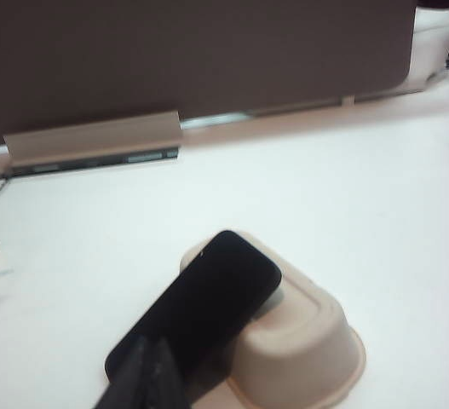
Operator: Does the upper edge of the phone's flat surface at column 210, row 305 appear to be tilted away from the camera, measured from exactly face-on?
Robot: Yes.
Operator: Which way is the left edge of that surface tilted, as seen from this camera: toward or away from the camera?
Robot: Away.
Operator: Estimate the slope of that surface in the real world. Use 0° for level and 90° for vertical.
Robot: 24°.
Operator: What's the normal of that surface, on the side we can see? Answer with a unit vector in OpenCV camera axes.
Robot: x=-0.43, y=-0.59, z=-0.69
